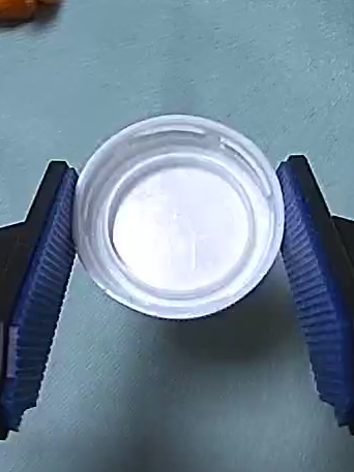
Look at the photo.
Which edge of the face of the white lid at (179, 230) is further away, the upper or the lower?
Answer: upper
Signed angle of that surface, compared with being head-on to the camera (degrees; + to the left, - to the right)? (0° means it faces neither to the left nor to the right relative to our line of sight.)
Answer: 0
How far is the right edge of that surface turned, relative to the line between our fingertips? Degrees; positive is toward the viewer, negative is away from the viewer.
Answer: 0
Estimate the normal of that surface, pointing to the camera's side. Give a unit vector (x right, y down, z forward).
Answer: (0.00, -0.16, -0.99)
